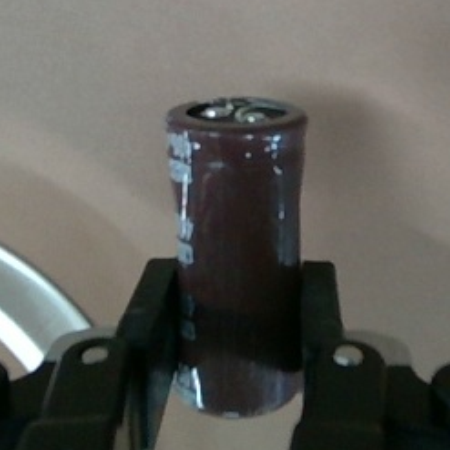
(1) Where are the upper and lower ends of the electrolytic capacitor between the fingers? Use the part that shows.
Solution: x=232, y=98 and x=243, y=417
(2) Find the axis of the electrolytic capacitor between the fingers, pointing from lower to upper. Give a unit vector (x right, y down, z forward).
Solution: x=-0.04, y=-0.94, z=-0.35
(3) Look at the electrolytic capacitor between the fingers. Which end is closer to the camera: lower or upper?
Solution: Upper.
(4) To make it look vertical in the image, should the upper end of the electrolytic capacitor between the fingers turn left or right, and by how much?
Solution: Turn it right by 2°.
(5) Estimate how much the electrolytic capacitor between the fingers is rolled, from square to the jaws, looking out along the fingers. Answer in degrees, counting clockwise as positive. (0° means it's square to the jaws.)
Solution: 0
